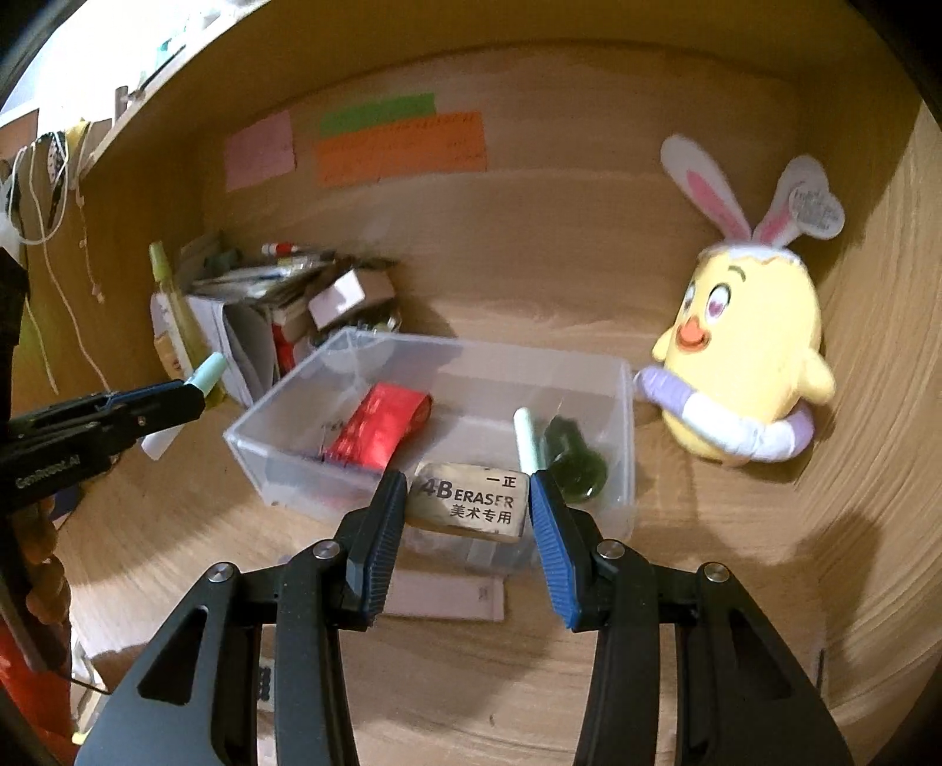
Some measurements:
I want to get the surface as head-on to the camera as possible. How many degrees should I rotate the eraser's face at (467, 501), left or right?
turn it right by 1°

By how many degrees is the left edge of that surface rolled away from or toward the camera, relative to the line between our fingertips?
away from the camera by 2°

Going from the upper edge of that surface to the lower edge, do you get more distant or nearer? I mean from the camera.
nearer

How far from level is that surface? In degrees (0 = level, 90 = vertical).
21°

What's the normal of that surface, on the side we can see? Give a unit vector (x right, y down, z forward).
x=-0.01, y=-0.57, z=-0.82

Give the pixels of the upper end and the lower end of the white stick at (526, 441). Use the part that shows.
(520, 407) and (532, 475)

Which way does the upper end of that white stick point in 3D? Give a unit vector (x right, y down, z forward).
x=0.00, y=-0.55, z=0.84

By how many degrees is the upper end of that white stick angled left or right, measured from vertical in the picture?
left by 10°

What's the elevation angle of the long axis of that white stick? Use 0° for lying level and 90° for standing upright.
1°

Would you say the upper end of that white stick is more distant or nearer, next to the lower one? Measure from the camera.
more distant

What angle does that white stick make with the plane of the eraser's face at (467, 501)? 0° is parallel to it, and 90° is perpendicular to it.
22°

